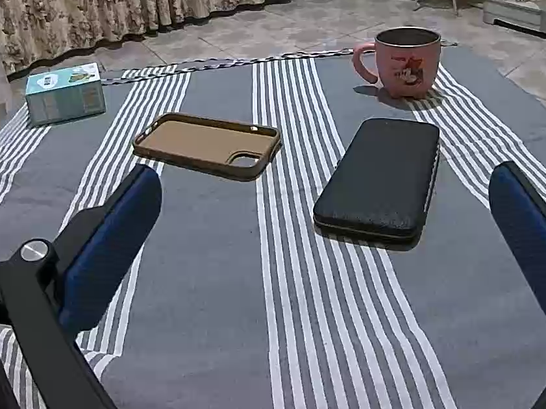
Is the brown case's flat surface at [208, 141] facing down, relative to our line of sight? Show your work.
Normal (right, down, forward): [-0.11, -0.74, -0.67]
Result: No
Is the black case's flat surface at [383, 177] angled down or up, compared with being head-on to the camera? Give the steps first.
Normal (right, down, forward): [-0.11, -0.74, -0.66]
Result: Up
